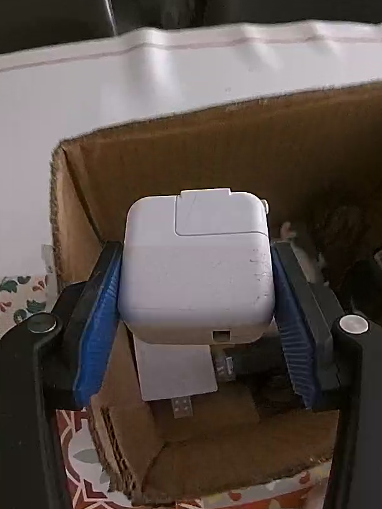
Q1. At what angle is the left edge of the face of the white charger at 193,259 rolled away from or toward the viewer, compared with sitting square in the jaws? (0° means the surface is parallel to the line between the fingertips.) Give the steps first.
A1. Normal (right, down, forward): (-0.06, -0.46, -0.89)
Line between the fingertips: (1.00, 0.00, 0.00)
Result: Away by 3 degrees

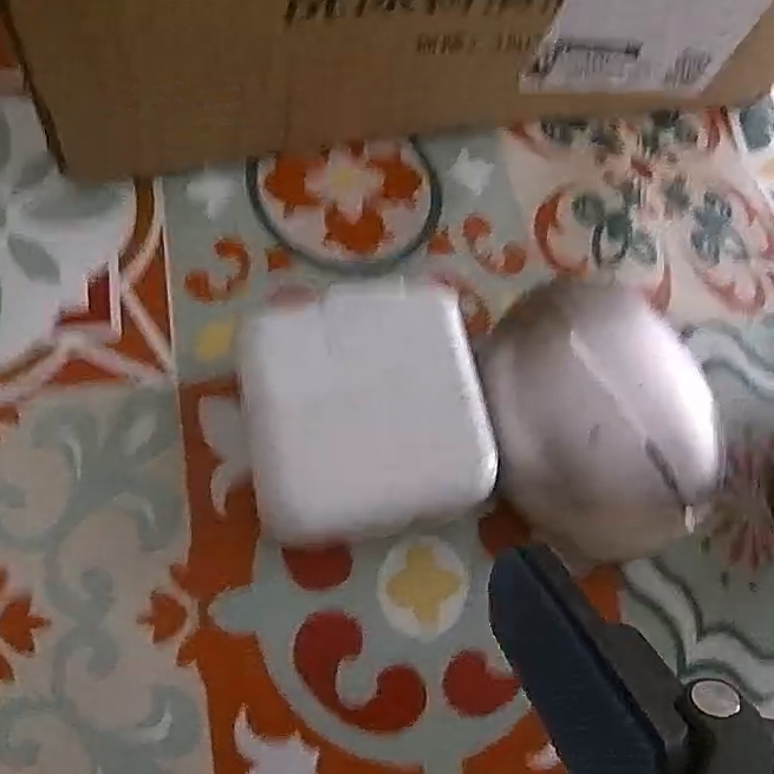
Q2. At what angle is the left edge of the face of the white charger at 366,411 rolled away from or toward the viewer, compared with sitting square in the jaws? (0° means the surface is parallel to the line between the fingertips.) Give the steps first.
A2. Normal (right, down, forward): (0.17, -0.29, -0.94)
Line between the fingertips: (0.97, 0.00, 0.26)
Result: Away by 5 degrees

